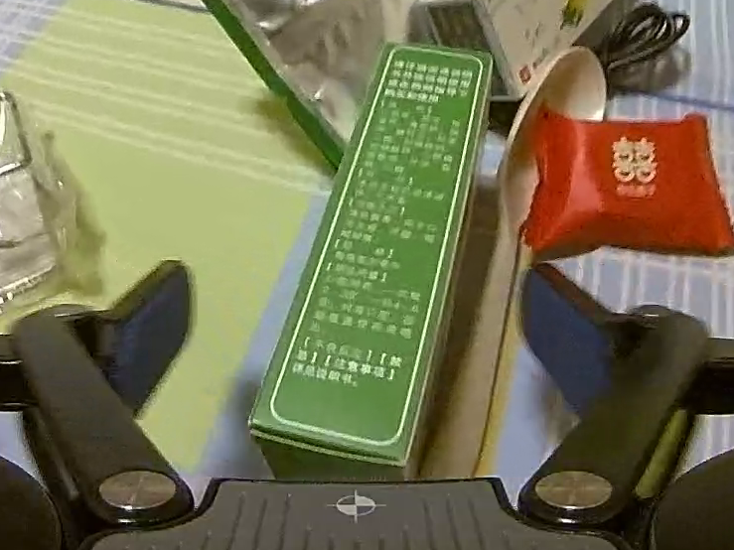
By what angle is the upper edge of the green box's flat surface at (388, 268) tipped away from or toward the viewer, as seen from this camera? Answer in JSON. {"direction": "away", "degrees": 32}
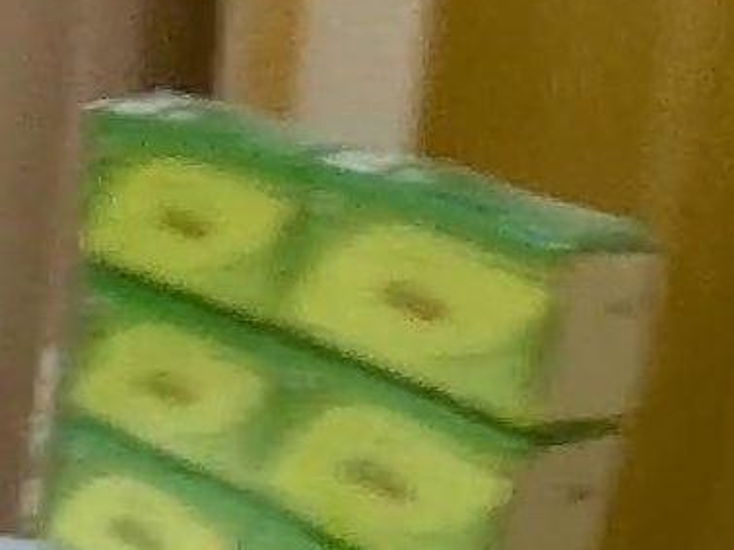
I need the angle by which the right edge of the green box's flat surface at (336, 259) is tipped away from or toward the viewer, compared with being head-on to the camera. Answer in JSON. {"direction": "toward", "degrees": 36}
